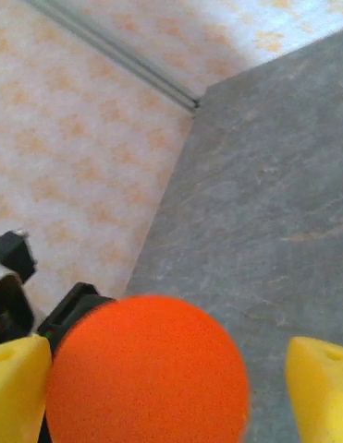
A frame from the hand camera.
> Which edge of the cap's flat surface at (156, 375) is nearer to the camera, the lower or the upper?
lower
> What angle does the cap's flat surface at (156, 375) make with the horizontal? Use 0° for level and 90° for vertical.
53°
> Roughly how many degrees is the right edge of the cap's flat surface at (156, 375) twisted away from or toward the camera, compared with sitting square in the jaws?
1° away
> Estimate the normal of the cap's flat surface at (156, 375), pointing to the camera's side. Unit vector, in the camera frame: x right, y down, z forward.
x=0.02, y=-0.58, z=-0.81
